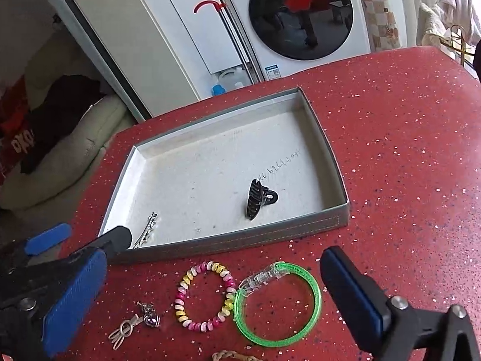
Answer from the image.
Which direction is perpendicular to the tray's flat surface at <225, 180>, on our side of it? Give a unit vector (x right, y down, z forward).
x=-0.35, y=-0.63, z=-0.69

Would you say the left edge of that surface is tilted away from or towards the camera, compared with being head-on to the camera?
Away from the camera

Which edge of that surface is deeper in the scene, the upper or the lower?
The upper edge

